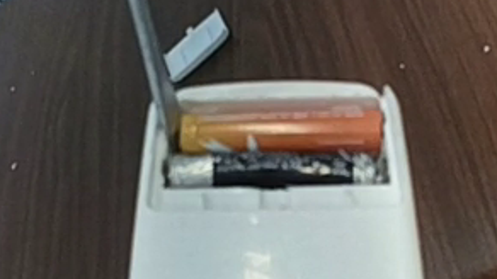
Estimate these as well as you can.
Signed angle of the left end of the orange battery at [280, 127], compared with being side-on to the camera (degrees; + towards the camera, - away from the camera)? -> -1
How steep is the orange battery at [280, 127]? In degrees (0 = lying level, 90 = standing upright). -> 33°.
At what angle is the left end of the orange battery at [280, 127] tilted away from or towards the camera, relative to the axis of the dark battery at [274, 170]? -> Towards the camera by 1°.
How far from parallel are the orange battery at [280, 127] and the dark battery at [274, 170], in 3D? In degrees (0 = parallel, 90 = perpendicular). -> 1°.
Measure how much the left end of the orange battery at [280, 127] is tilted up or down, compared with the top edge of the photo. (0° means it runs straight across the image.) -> Down by 1°.
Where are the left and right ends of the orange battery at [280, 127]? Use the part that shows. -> [179, 130] and [382, 125]
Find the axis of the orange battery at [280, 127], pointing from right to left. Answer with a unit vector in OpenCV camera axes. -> x=-1.00, y=0.02, z=0.07
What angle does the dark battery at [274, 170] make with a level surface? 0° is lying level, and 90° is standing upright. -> 33°.
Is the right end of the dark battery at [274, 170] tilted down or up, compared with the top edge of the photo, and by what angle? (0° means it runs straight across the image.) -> 0°.
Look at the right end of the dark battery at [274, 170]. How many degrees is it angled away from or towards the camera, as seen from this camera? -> Towards the camera by 2°.
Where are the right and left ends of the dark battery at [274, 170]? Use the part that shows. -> [382, 170] and [167, 170]
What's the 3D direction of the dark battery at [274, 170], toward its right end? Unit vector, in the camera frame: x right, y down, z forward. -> x=1.00, y=0.00, z=-0.08
